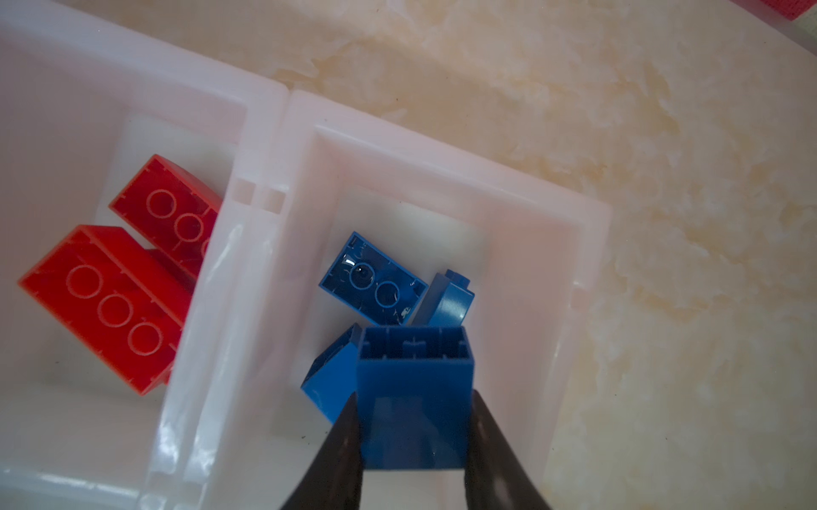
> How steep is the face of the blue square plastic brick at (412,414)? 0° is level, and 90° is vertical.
14°
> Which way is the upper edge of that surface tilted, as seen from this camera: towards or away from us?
towards
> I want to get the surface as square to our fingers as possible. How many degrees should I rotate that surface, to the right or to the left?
turn it right by 1°
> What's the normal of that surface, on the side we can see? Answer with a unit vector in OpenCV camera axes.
x=-0.01, y=0.24, z=-0.97
